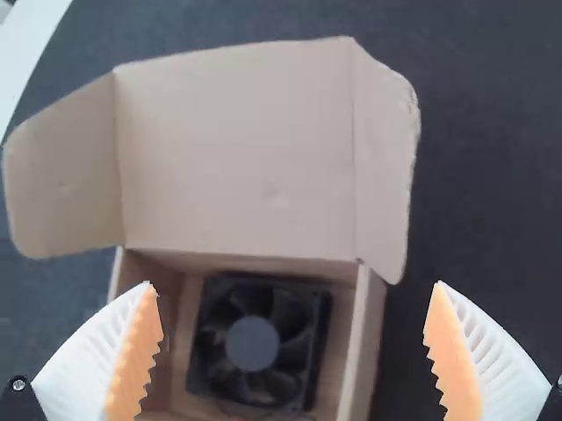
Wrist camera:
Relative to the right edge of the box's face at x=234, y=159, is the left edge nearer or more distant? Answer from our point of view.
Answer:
More distant.
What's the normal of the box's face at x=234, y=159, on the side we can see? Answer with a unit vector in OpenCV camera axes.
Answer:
x=-0.32, y=0.18, z=-0.93
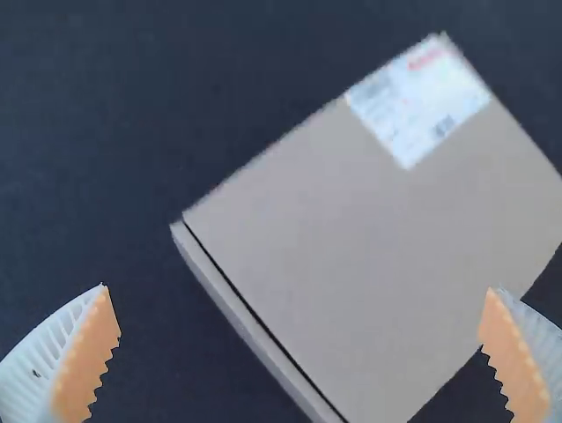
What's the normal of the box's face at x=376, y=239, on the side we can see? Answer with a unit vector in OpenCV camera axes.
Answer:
x=0.08, y=-0.25, z=-0.97
